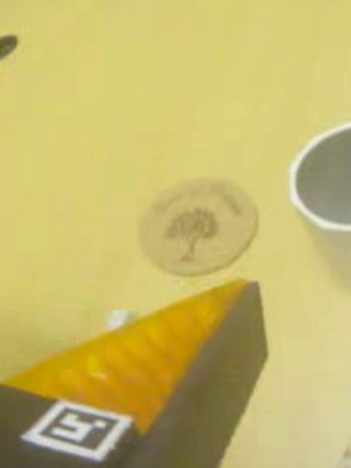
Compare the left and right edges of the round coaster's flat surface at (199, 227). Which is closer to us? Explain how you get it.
Normal (right, down, forward): (-0.41, -0.50, -0.76)
Result: the right edge
